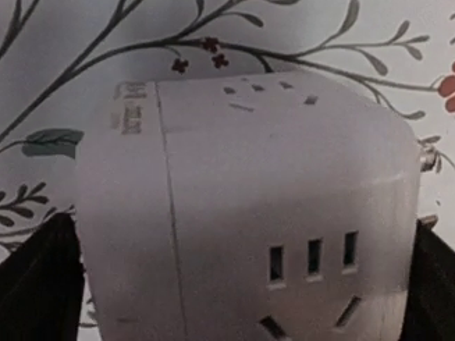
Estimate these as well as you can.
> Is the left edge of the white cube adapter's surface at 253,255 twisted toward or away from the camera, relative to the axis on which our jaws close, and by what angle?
toward the camera by 8 deg
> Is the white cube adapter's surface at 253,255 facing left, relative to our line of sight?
no
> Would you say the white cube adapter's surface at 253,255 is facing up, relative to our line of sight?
no
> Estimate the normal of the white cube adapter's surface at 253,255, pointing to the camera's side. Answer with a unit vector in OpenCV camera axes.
[0.13, 0.36, -0.92]
